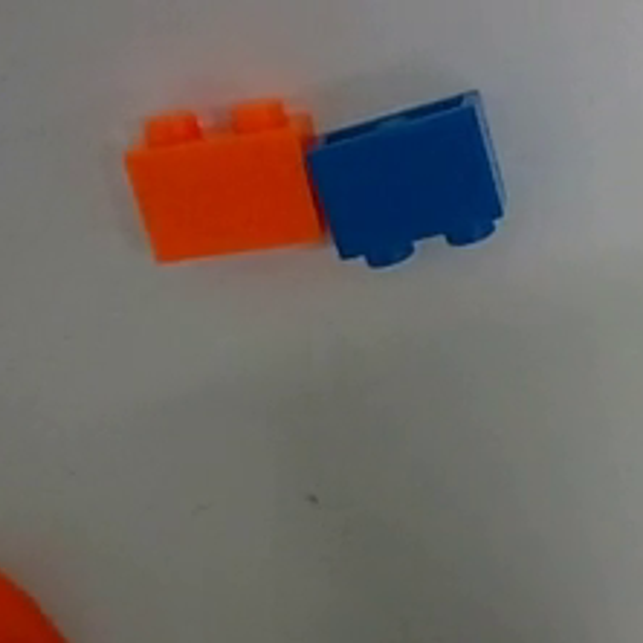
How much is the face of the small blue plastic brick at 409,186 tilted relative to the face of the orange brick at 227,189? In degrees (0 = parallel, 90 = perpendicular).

1 deg

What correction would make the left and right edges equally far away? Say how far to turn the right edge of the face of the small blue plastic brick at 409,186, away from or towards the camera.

turn it away from the camera by 5 deg

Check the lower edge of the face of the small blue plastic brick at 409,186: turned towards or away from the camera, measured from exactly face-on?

away

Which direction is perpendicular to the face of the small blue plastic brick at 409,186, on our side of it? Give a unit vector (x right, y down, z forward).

[-0.15, 0.35, -0.93]

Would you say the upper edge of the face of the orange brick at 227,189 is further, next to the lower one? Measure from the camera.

no

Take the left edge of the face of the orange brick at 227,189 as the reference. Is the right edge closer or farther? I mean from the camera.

closer

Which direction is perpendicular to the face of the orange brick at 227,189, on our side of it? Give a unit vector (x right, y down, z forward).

[-0.15, 0.34, -0.93]

